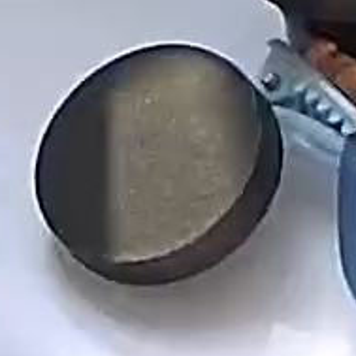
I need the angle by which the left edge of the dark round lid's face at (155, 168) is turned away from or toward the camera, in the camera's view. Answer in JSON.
{"direction": "away", "degrees": 25}
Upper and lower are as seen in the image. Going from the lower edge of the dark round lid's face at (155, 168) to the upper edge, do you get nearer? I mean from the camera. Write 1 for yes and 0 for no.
0
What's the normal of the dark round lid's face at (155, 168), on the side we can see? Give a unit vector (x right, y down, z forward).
(-0.38, -0.42, -0.83)
